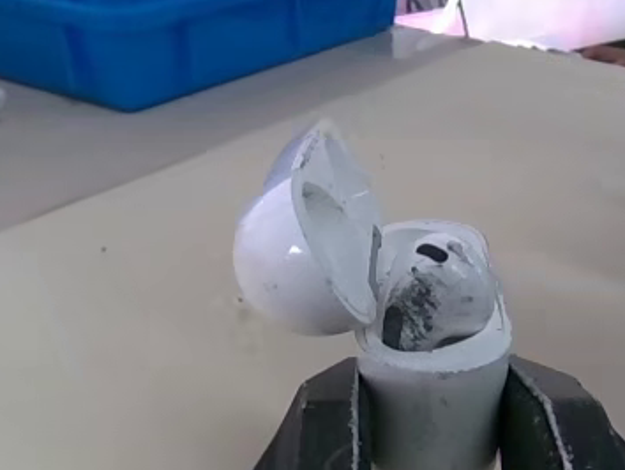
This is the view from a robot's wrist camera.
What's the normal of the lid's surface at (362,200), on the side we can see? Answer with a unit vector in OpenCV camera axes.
x=0.85, y=-0.40, z=-0.34
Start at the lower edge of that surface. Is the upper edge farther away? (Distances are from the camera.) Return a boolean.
true
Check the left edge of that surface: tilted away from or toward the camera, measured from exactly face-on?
toward
